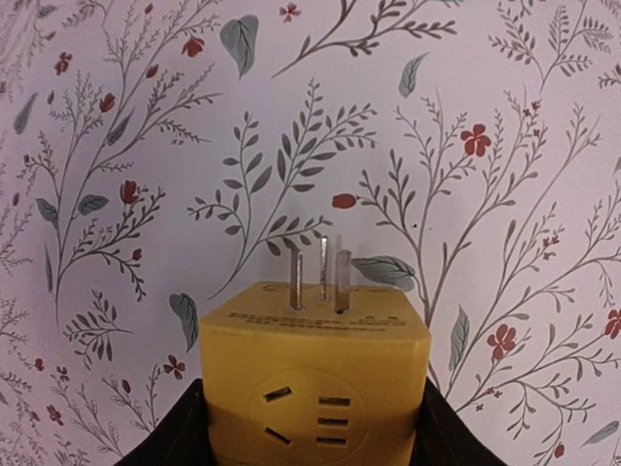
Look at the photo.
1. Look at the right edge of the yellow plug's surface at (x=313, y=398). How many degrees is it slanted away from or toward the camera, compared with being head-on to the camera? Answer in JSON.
{"direction": "toward", "degrees": 6}
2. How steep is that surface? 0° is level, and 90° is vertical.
1 degree
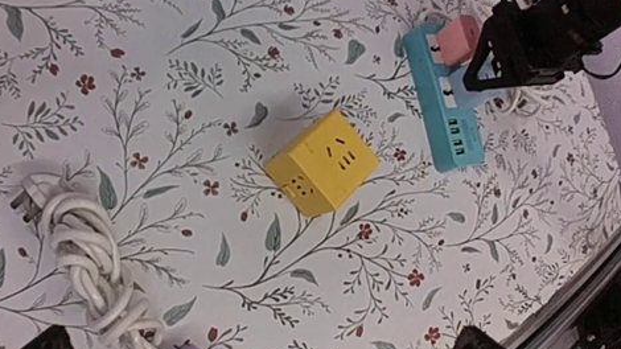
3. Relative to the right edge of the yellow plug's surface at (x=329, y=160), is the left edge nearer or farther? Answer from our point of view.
nearer
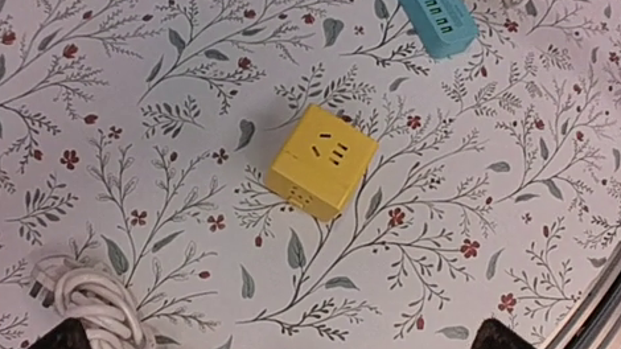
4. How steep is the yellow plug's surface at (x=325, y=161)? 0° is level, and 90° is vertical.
0 degrees
